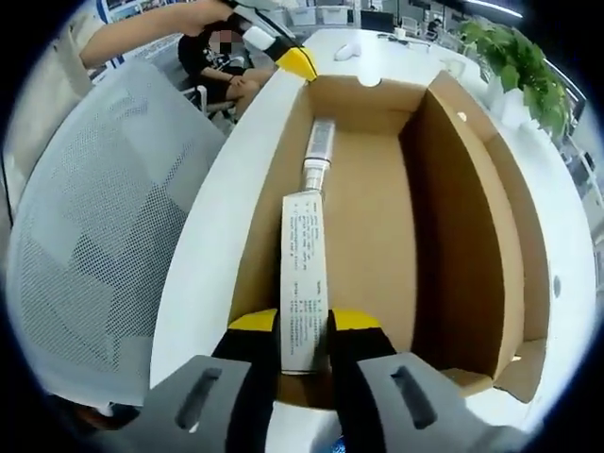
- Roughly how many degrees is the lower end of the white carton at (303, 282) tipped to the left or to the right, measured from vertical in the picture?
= to the right by 1 degree
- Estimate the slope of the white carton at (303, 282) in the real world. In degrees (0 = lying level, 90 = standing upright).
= 1 degree
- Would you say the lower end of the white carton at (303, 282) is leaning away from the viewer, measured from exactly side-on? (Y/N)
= N
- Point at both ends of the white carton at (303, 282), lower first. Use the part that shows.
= (304, 373) and (301, 191)
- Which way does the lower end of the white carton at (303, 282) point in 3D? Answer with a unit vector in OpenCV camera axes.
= x=0.02, y=0.90, z=-0.44
